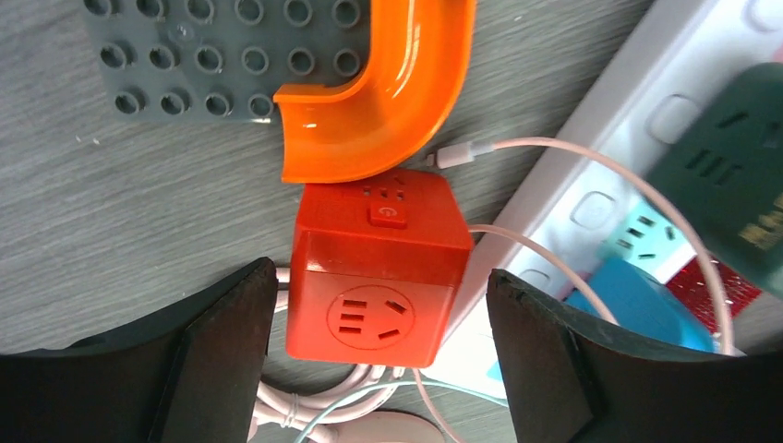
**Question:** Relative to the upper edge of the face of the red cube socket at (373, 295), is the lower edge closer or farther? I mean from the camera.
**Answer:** Farther.

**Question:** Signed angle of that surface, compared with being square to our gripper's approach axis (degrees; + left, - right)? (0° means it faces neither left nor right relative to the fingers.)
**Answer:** -3

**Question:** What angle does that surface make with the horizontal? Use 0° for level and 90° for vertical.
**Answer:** 6°.

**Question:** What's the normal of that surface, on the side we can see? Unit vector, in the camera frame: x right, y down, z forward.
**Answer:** (0.06, 0.42, -0.91)

